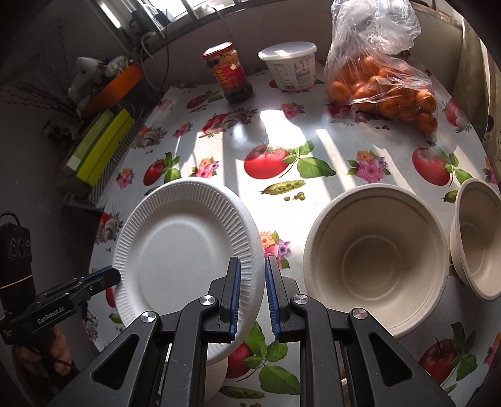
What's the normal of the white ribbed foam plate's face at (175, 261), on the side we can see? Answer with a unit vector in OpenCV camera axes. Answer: (-0.32, -0.41, -0.85)
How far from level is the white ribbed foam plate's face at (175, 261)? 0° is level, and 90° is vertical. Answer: 5°
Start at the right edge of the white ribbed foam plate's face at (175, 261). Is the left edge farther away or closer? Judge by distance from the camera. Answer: farther away
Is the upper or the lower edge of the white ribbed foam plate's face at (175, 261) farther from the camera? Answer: upper
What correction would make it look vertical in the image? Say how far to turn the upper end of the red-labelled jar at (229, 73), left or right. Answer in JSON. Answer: {"turn": "right", "degrees": 26}
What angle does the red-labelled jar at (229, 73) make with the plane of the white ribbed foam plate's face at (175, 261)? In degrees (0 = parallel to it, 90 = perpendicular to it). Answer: 85°
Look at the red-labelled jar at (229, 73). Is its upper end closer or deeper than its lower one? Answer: closer
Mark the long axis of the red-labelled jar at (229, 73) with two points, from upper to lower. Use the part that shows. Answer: (215, 45) and (242, 101)
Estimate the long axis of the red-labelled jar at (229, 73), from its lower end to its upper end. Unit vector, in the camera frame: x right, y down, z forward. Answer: (-0.33, -0.48, -0.81)
